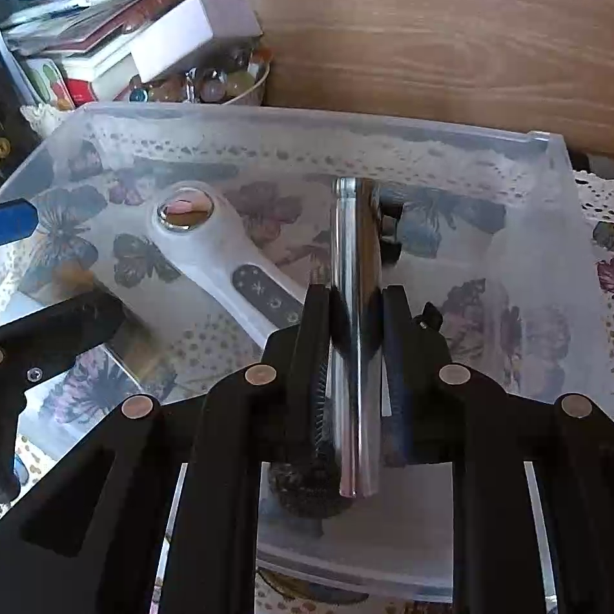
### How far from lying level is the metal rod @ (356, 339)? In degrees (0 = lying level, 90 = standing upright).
11°

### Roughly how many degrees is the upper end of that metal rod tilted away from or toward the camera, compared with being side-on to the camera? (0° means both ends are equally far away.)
17° away

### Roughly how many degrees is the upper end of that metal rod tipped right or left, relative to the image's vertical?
1° left

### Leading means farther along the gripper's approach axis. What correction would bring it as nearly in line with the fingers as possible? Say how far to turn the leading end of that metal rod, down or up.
turn it 41° down

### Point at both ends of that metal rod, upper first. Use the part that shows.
(354, 178) and (357, 497)

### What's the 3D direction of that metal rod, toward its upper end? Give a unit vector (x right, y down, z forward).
x=0.04, y=-0.95, z=0.32

